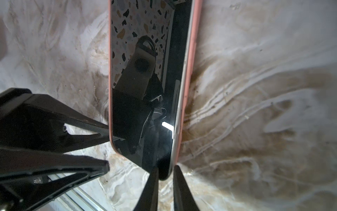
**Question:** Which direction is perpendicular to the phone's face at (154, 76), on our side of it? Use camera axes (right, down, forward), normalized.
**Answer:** x=-0.36, y=0.17, z=-0.92

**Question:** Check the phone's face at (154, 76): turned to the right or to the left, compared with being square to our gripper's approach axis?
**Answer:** left

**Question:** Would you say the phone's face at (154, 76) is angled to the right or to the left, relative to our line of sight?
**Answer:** left

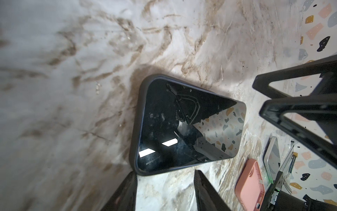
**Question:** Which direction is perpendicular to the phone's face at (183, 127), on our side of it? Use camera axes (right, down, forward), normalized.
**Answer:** x=0.56, y=0.06, z=-0.83

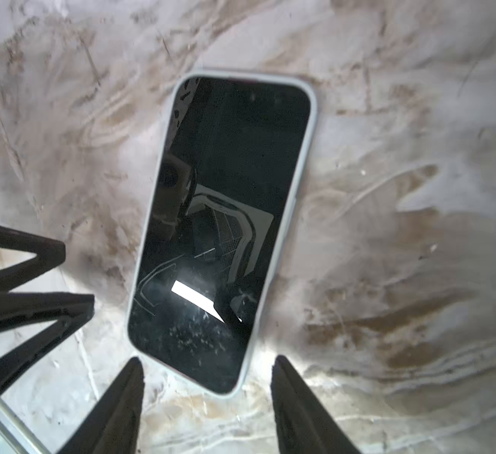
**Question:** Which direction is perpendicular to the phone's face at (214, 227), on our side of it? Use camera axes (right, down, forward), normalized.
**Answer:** x=-0.21, y=0.02, z=-0.98

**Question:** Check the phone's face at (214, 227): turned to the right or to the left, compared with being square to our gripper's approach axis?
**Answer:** left

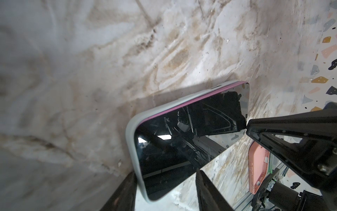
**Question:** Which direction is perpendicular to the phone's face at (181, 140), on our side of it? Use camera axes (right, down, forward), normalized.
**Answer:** x=0.54, y=0.18, z=-0.82

